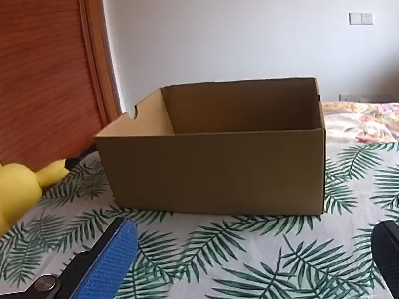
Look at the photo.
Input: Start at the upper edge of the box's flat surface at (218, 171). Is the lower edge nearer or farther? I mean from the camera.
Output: farther
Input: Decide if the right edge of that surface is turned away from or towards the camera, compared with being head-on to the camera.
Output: towards the camera
